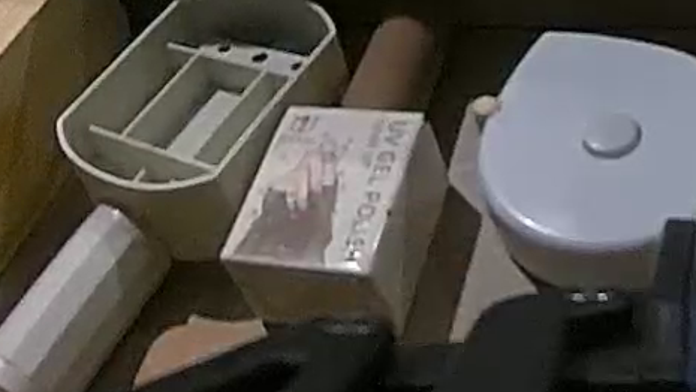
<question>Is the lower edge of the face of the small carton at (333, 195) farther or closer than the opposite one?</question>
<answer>closer</answer>
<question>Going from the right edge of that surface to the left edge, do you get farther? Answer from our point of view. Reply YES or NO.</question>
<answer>YES</answer>
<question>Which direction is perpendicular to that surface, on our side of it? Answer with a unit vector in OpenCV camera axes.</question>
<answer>(-0.31, -0.64, -0.70)</answer>
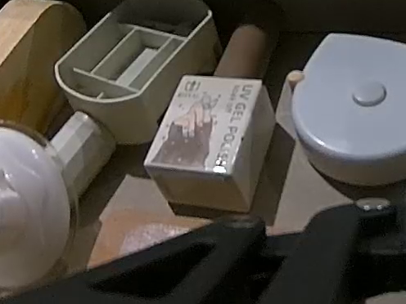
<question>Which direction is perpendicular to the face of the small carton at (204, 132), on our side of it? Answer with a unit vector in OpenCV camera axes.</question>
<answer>(-0.29, -0.59, -0.75)</answer>
